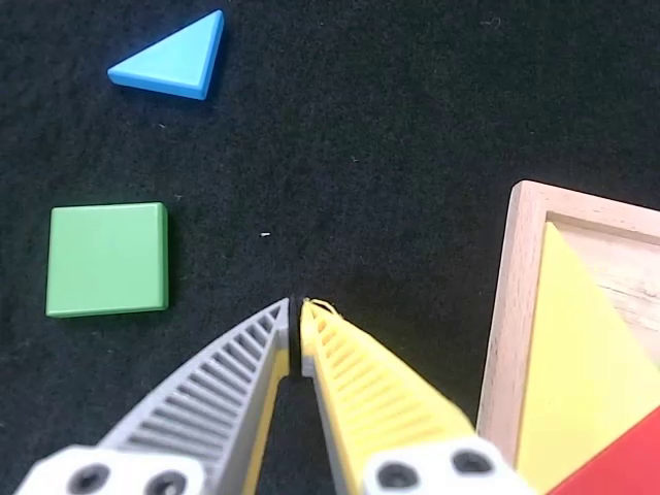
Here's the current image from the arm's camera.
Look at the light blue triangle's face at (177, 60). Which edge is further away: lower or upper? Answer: The upper edge.
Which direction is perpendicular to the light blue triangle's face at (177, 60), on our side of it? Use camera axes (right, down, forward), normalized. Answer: [0.09, -0.26, -0.96]
